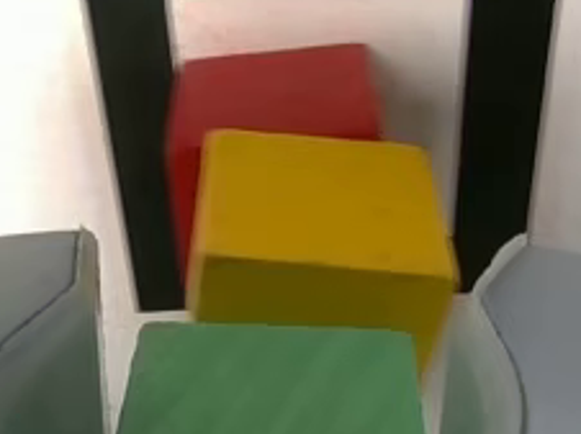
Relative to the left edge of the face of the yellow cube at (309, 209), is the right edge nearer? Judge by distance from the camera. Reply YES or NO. NO
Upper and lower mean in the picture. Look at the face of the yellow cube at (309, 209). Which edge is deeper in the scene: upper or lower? the upper edge
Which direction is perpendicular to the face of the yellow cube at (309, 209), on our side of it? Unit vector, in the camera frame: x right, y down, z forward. [0.12, -0.81, -0.58]
